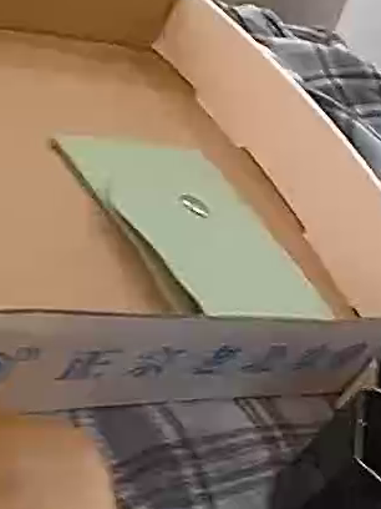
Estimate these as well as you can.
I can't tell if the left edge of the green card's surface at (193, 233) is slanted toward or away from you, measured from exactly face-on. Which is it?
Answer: toward me
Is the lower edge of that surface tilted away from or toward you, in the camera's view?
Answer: toward me
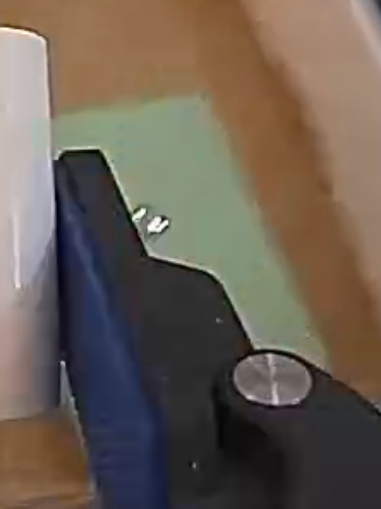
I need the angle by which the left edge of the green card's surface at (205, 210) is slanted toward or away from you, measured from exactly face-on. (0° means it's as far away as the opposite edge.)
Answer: toward me by 25°
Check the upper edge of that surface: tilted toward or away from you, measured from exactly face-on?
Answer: away from me
